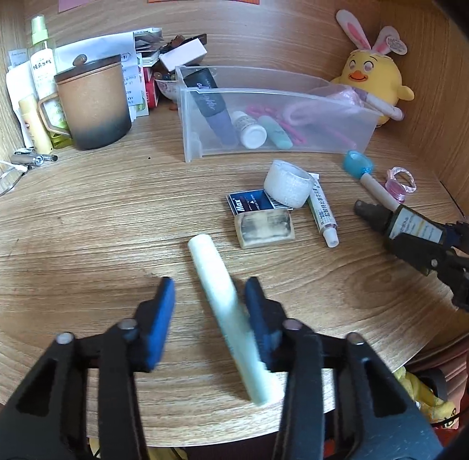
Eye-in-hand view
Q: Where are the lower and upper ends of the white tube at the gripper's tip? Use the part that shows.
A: (268, 405) and (198, 234)
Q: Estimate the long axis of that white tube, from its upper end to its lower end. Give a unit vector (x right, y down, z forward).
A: [0.39, 0.74, -0.55]
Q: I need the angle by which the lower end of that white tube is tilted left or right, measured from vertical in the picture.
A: Right by 22 degrees
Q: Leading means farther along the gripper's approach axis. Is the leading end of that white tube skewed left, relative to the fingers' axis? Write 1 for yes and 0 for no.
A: 1
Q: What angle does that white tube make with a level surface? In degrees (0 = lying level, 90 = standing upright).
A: 0 degrees
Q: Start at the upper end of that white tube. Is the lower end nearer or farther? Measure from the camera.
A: Nearer
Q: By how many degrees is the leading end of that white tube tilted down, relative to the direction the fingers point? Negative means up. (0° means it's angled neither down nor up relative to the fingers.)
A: -35
